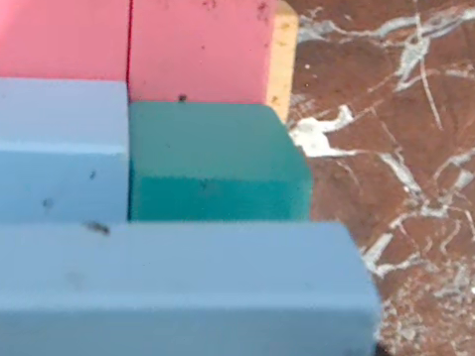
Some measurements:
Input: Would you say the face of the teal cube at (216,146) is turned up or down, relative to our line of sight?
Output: up
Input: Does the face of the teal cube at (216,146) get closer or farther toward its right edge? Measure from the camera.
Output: farther
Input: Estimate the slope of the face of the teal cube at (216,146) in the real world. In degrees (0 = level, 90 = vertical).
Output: 86°
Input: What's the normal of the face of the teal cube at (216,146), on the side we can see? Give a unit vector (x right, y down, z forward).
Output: x=0.12, y=-0.85, z=-0.51
